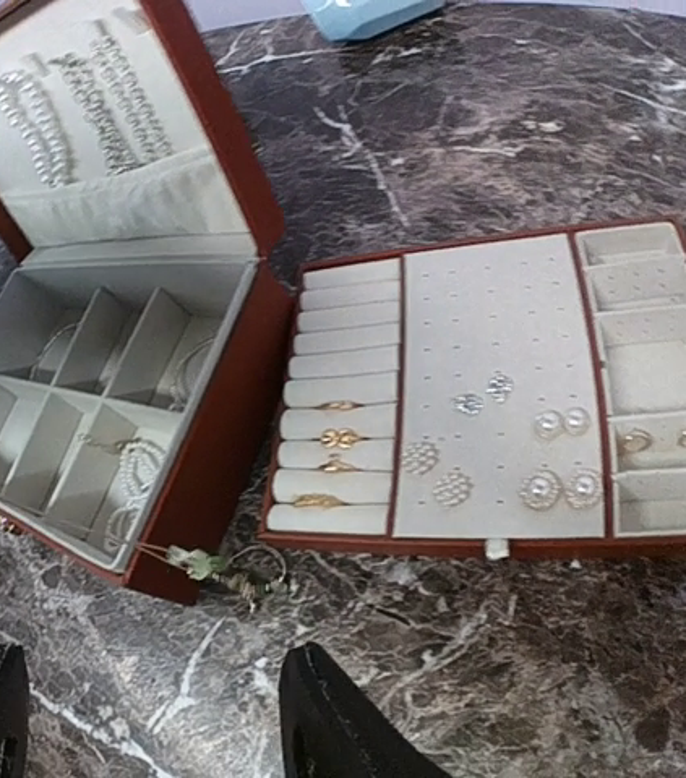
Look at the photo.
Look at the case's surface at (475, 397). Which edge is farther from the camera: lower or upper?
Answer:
Upper.
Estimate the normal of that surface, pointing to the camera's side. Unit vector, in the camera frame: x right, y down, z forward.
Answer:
(-0.31, -0.46, -0.83)
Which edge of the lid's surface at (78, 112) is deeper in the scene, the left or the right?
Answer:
Left.
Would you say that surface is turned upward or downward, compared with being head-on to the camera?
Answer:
Down.
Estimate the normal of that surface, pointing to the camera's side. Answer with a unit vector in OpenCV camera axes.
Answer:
(-0.36, 0.73, -0.58)
